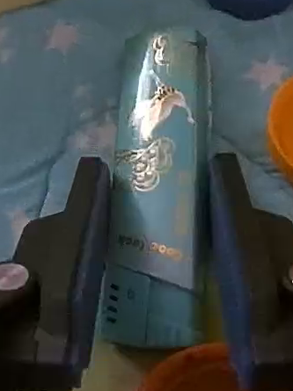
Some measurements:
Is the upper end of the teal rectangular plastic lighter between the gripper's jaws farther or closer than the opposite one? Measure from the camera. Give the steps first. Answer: Ends: upper column 168, row 29; lower column 150, row 347
Axis, lower to upper (right, down, forward): [0.07, -0.94, 0.32]
Result: farther
